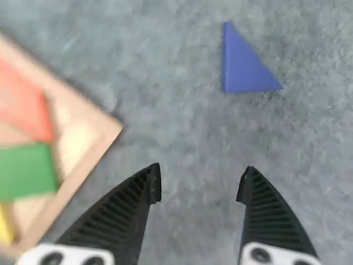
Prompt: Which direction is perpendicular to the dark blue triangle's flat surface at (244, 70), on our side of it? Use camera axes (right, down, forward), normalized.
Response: (0.22, 0.24, -0.95)

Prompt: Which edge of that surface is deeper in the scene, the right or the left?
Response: the right edge

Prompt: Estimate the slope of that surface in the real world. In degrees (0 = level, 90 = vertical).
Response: 1°

